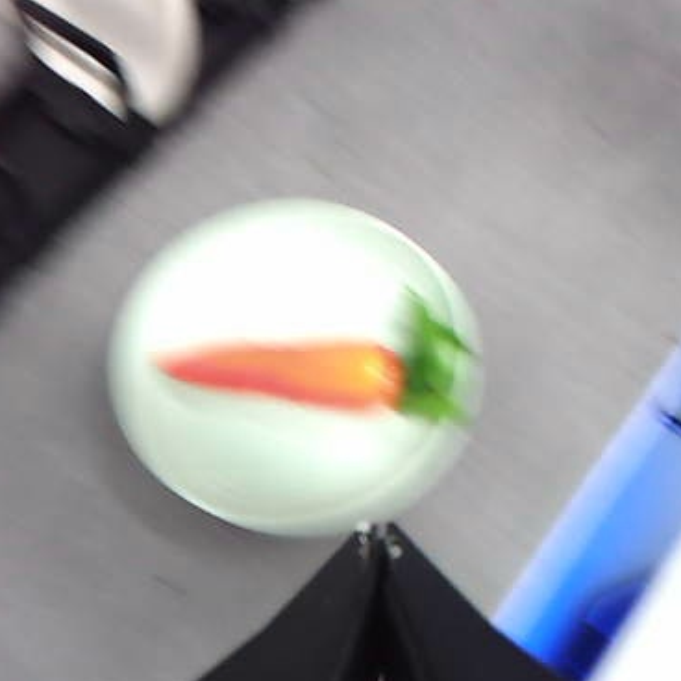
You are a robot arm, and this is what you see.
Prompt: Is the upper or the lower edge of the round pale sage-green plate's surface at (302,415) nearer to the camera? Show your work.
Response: Normal (right, down, forward): [-0.12, -0.42, -0.90]
Result: the lower edge

